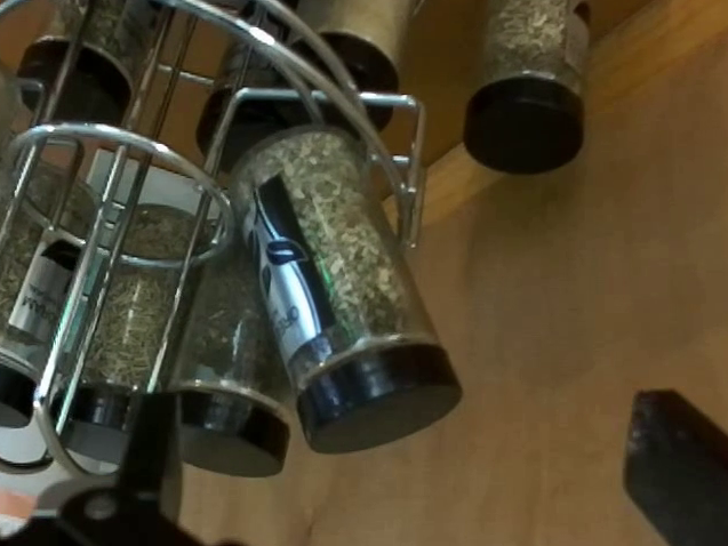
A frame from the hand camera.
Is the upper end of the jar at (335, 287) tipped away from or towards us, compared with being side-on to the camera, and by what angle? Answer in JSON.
{"direction": "away", "degrees": 28}
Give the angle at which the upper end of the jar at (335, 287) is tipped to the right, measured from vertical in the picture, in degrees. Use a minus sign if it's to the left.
-19
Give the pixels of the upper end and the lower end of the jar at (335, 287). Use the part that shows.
(283, 132) and (388, 442)
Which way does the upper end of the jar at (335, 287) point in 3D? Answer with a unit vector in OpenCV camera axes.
(-0.30, -0.83, 0.46)
